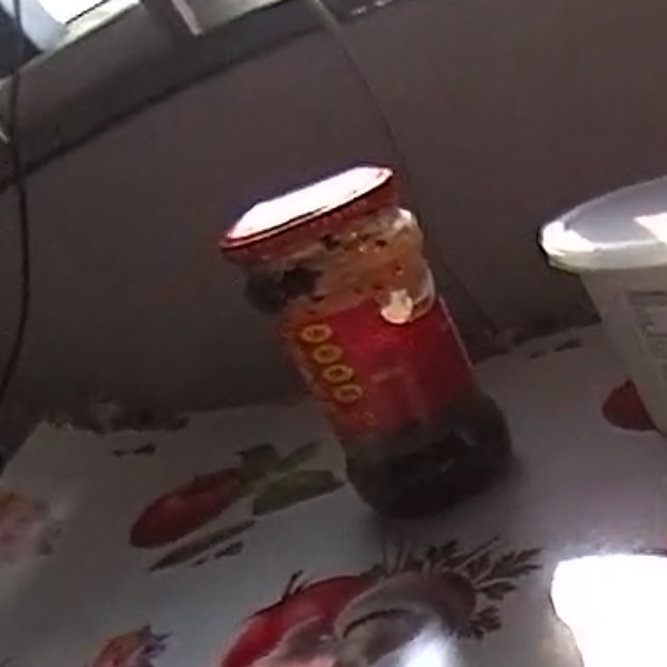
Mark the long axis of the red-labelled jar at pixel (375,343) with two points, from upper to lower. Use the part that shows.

(295,186) and (452,504)

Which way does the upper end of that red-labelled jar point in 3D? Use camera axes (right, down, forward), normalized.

(-0.42, -0.87, -0.26)

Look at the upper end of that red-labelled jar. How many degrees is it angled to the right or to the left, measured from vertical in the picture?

26° left.

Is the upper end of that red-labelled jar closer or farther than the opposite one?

Closer.

